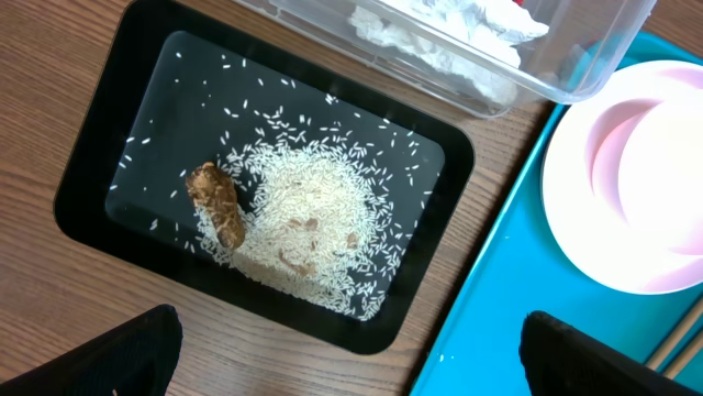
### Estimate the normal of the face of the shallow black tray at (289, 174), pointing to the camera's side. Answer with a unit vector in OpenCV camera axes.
(0.03, 0.09, -1.00)

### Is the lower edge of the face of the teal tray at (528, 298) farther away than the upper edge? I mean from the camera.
yes

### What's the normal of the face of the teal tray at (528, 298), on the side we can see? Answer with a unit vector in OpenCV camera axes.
(0.02, 0.09, -1.00)

